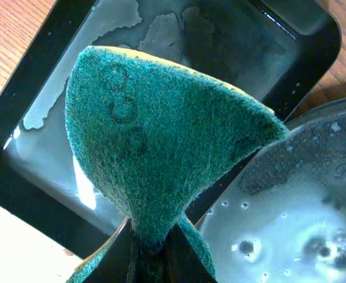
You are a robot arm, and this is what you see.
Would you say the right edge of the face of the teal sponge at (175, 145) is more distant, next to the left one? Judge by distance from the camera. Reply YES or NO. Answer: YES
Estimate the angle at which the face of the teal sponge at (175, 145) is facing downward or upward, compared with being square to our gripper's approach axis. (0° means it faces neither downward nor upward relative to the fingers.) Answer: up by 13°
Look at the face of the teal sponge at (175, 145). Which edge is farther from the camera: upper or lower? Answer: lower
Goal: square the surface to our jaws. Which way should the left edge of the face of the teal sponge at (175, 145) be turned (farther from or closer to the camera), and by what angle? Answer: turn it farther from the camera by 5°
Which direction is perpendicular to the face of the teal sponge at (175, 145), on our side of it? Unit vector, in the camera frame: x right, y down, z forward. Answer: x=0.16, y=0.23, z=-0.96
